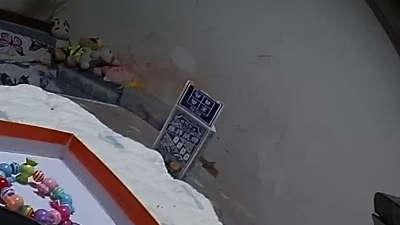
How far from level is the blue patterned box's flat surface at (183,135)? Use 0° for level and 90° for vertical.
90°
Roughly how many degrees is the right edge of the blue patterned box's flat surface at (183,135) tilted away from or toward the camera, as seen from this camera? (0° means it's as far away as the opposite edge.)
13° toward the camera
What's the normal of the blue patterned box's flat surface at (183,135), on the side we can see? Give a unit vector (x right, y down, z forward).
[-0.17, -0.06, -0.98]
